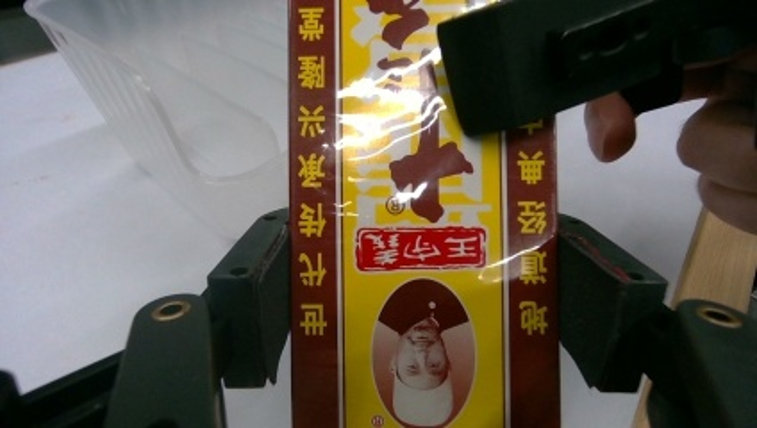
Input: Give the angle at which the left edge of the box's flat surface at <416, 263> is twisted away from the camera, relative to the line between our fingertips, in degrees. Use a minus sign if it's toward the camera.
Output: 1
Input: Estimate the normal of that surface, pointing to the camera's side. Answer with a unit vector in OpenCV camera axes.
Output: [-0.02, 0.02, -1.00]
